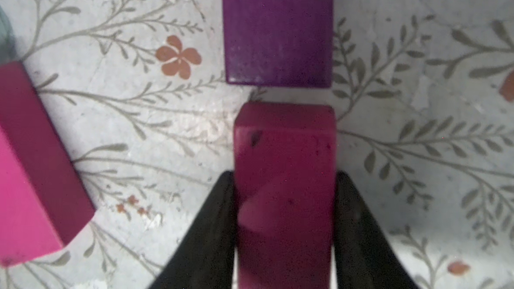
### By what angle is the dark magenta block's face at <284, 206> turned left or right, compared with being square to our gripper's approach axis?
Left by 5 deg.

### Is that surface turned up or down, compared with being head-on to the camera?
Down.

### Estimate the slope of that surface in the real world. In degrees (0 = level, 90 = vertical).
4 deg.

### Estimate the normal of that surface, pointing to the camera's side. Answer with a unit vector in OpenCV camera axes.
[-0.19, 0.47, -0.86]

